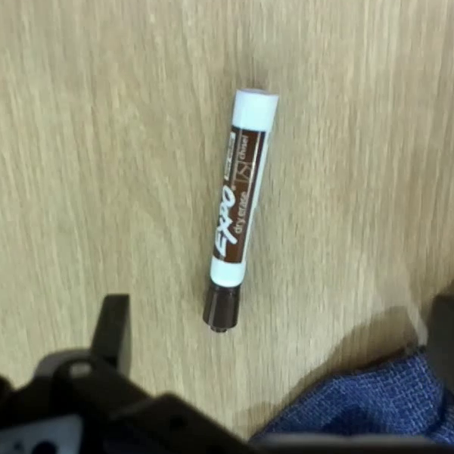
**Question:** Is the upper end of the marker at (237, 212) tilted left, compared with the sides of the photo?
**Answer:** no

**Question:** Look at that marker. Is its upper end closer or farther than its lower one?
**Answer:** closer

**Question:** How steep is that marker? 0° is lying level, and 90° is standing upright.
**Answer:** 0 degrees

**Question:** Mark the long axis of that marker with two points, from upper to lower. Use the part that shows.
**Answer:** (259, 89) and (216, 331)

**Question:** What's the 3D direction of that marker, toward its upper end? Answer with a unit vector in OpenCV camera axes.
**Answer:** [0.16, -0.93, -0.32]

